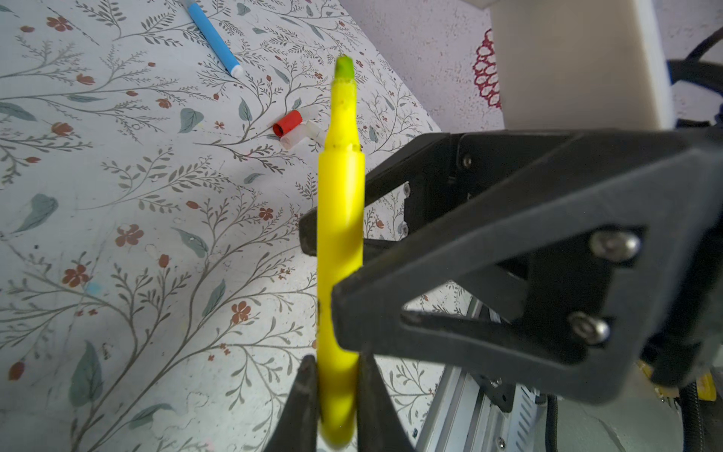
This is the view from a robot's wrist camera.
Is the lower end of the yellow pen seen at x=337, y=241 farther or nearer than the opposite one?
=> Farther
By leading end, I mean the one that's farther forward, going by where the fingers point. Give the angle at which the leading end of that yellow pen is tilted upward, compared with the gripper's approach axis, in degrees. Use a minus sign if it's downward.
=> 68
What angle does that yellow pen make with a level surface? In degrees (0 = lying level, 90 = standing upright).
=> 32 degrees
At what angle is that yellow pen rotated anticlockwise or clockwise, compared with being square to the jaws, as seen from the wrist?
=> Clockwise by 4 degrees
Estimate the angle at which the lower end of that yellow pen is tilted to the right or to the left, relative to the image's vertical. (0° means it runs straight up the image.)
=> To the left by 3 degrees
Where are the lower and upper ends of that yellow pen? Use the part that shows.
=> x=325, y=447 and x=347, y=55
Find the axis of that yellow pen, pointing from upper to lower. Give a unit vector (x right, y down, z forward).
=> (-0.07, 0.99, 0.09)
